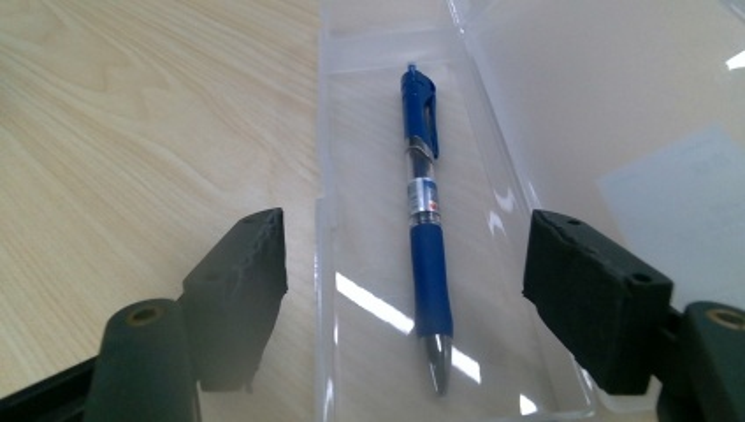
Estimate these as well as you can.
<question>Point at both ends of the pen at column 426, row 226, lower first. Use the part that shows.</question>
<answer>column 437, row 394 and column 415, row 65</answer>
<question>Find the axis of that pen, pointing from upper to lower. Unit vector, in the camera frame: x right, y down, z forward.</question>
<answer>(-0.02, 0.85, -0.53)</answer>
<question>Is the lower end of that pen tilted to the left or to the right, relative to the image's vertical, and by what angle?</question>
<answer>To the right by 4°.</answer>
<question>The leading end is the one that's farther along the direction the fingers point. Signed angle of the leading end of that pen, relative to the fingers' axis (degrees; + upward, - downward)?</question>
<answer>40</answer>
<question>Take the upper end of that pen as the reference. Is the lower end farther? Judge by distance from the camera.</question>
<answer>No.</answer>
